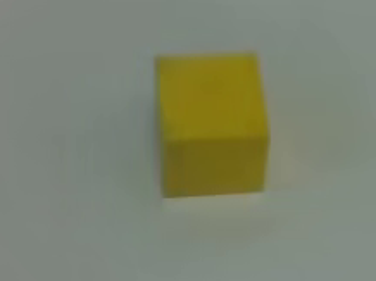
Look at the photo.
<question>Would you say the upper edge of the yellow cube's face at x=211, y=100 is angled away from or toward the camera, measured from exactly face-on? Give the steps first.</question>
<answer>Normal (right, down, forward): (-0.03, -0.55, -0.84)
Result: Away</answer>
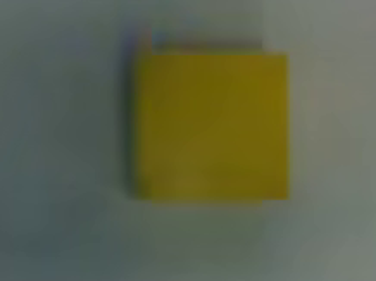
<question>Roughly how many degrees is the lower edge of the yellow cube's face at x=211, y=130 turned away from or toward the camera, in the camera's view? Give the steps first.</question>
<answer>Normal (right, down, forward): (0.07, -0.04, -1.00)
Result: 3° toward</answer>
